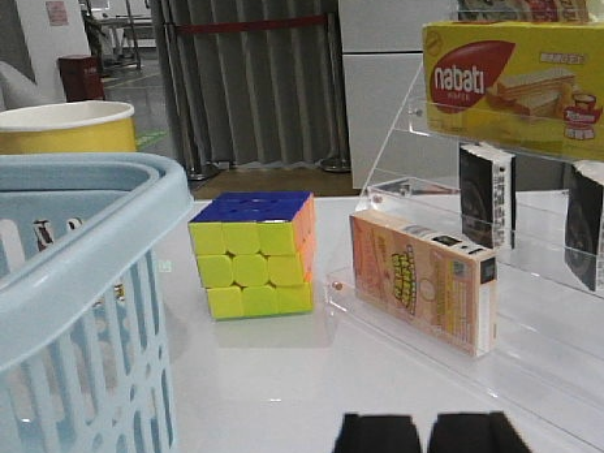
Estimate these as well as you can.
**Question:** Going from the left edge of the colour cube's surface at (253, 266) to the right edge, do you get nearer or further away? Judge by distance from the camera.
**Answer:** nearer

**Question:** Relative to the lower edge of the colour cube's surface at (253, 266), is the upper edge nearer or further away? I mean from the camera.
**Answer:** nearer

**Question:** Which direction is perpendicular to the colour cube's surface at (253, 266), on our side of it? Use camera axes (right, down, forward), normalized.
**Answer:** [-0.11, 0.34, -0.93]

